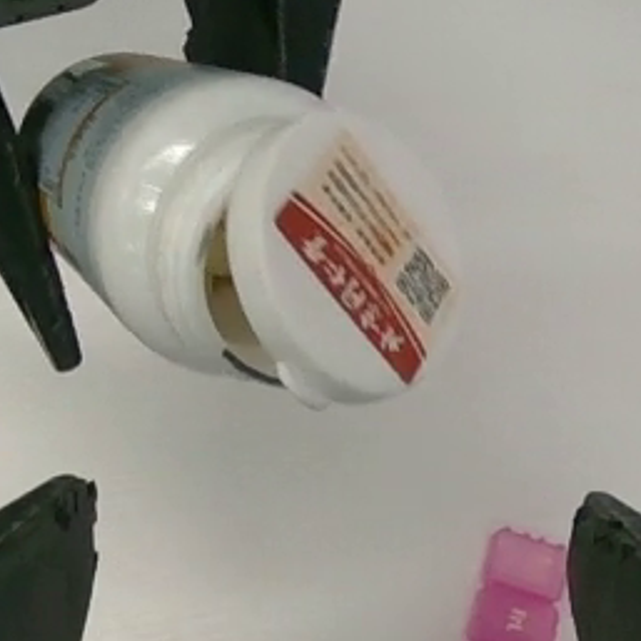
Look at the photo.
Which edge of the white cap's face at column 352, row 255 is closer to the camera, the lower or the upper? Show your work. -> Normal (right, down, forward): (0.62, -0.11, -0.78)
Result: The lower edge.
